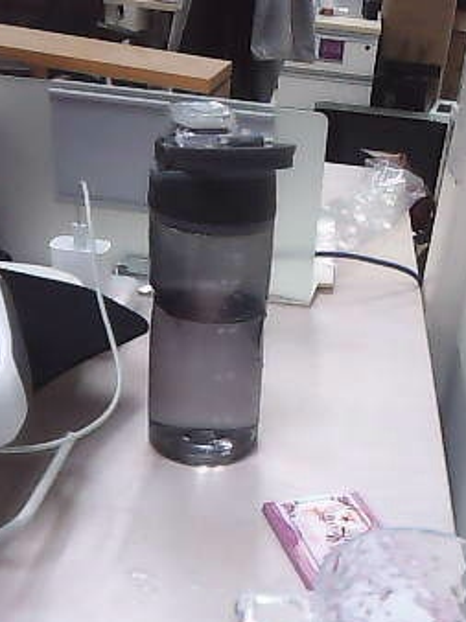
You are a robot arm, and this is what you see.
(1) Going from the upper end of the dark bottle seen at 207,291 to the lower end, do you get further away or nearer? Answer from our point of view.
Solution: Further away
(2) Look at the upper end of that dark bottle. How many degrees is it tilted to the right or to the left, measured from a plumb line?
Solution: 1 degree right
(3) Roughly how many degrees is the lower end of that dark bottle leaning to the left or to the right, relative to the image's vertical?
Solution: 3 degrees left
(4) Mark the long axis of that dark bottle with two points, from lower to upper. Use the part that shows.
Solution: 199,465 and 216,102
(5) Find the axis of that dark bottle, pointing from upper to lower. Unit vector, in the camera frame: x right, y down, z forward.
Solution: [-0.07, 0.93, 0.36]
